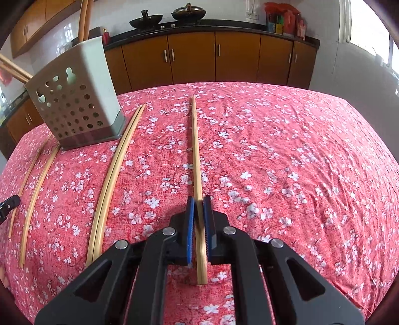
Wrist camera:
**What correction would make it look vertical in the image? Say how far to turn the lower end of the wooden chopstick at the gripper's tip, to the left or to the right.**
Turn it to the left by 3°.

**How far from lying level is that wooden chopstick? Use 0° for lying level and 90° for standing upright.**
0°.

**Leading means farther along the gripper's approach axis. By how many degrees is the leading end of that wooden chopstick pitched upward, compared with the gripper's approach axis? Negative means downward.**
34

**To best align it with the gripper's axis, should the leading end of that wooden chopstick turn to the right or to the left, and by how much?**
Turn it to the right by 3°.

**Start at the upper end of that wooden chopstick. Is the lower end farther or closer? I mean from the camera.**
Closer.

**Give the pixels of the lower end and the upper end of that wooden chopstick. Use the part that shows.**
(x=203, y=284) and (x=193, y=95)

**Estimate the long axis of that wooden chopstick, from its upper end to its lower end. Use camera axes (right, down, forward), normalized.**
x=0.05, y=0.75, z=-0.65

